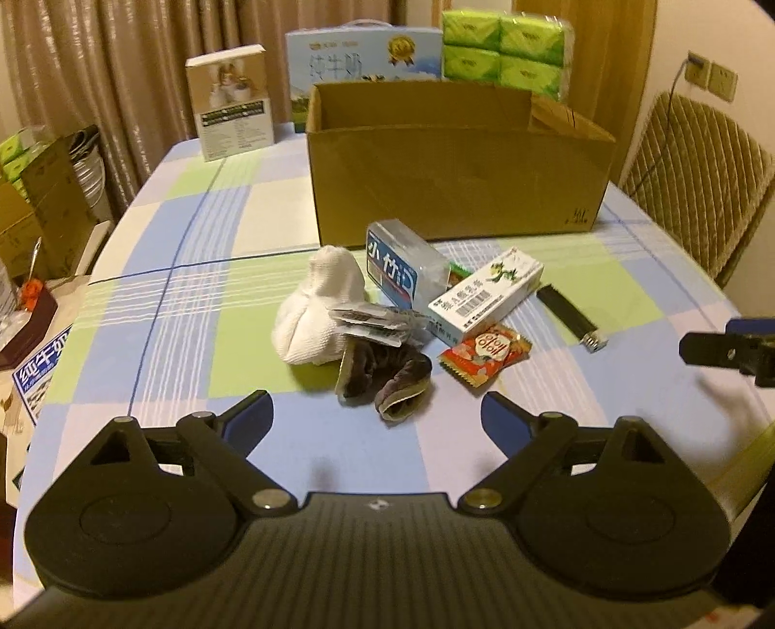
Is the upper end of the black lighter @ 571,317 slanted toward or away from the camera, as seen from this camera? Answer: Away.
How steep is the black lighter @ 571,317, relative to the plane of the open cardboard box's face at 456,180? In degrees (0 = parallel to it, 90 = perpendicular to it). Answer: 73 degrees.
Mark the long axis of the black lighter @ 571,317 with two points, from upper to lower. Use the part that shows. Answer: 540,286 and 602,349
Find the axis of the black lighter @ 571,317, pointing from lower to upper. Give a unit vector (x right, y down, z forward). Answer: [-0.43, -0.65, 0.63]
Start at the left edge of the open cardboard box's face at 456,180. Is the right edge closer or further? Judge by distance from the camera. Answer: Further.
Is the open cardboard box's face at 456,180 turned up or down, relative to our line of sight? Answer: Down.
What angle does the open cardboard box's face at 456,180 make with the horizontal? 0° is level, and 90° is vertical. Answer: 88 degrees.
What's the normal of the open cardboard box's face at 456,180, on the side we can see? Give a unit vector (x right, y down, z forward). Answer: [0.16, 0.75, -0.64]
